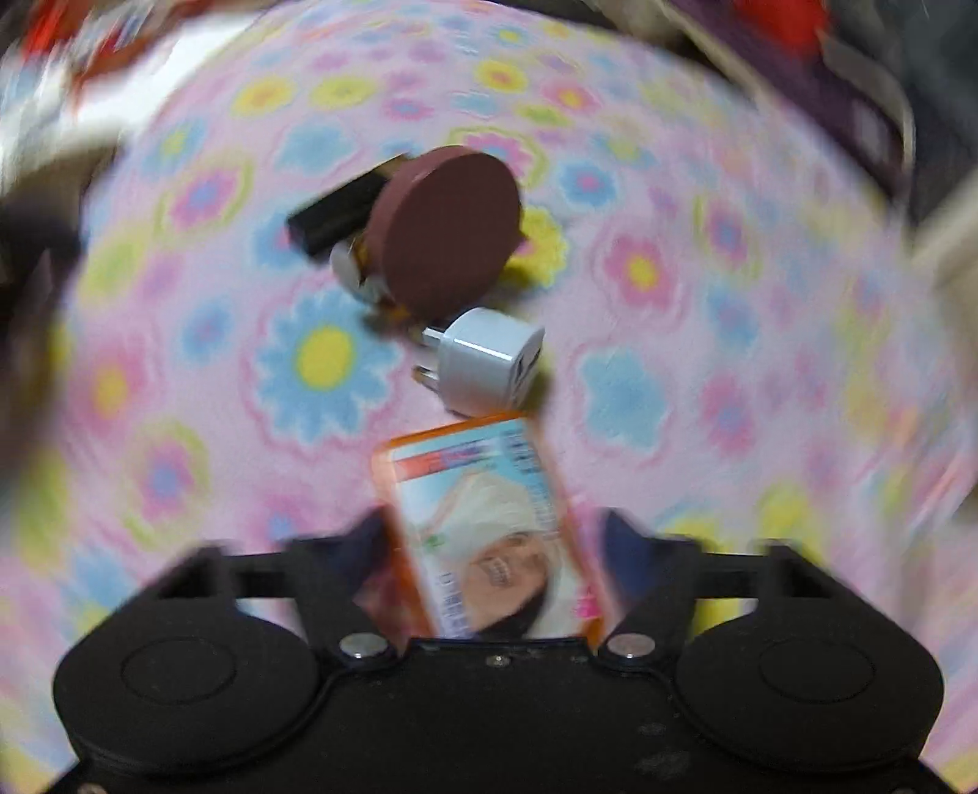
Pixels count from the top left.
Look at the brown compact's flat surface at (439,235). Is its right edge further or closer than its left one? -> further
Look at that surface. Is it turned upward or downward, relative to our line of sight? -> down
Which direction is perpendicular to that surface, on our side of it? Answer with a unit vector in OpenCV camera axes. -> x=0.63, y=0.49, z=-0.61
